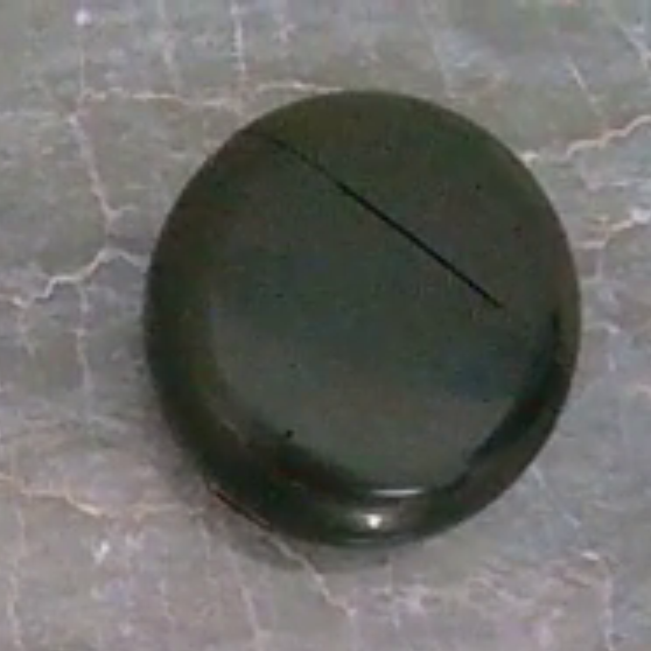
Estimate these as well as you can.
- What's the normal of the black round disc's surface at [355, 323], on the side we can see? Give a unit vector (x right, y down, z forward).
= (0.16, -0.24, -0.96)
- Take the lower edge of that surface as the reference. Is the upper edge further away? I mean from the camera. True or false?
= True
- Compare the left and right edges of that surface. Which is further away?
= Right
